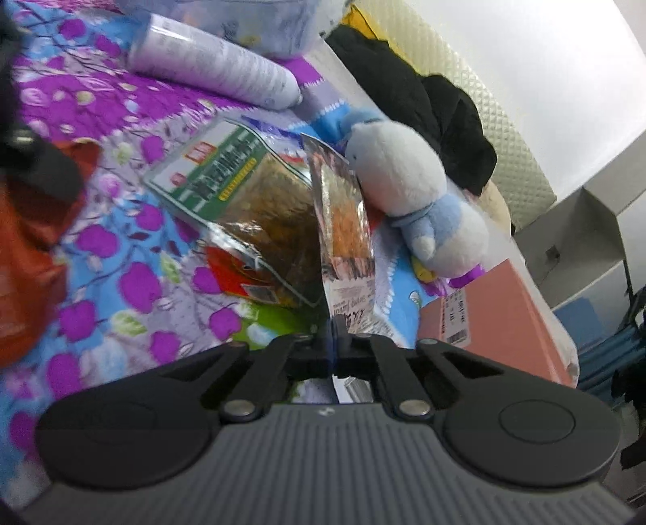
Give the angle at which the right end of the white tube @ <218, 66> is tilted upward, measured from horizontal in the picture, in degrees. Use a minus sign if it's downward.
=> -20
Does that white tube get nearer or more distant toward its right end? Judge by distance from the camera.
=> more distant
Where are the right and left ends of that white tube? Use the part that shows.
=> <301, 101> and <134, 40>
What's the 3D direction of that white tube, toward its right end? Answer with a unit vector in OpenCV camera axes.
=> x=0.58, y=-0.10, z=0.81
